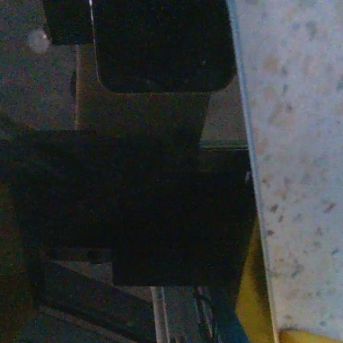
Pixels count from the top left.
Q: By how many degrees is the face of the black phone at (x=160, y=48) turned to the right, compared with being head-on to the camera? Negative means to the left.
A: 5
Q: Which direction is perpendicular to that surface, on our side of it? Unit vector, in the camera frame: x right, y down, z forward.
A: x=0.12, y=0.34, z=-0.93
